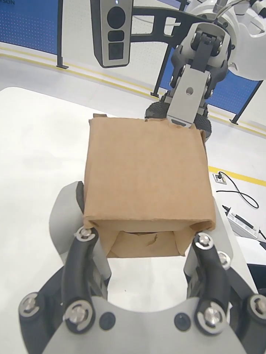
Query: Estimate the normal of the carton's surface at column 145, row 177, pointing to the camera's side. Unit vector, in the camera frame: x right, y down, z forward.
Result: (0.09, -0.58, -0.81)
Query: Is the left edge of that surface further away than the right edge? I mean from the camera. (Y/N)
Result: N
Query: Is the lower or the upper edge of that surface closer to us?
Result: The lower edge.
